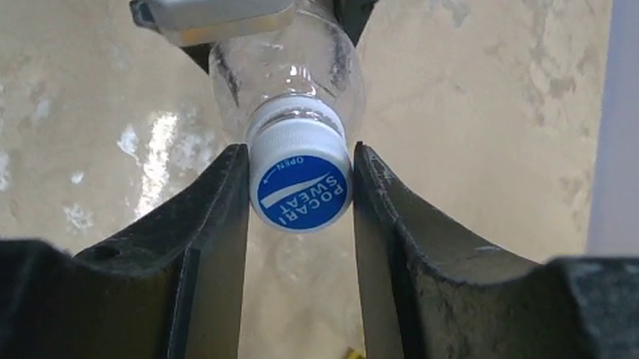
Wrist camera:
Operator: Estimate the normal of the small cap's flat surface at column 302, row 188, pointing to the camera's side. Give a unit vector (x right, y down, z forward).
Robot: (0.08, 0.52, -0.85)
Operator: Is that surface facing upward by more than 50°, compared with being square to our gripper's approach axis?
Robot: no
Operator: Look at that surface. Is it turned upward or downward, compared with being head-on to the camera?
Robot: downward
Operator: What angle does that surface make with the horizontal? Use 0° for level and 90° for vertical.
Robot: 31°
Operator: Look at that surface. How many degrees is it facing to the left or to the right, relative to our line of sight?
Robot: 4° to the right
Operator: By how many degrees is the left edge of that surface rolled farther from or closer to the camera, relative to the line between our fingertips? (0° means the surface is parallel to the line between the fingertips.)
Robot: 3° closer to the camera
